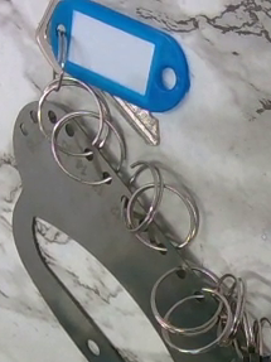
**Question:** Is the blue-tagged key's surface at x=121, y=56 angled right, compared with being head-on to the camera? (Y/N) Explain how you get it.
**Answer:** Normal (right, down, forward): (-0.63, 0.18, -0.75)
Result: N

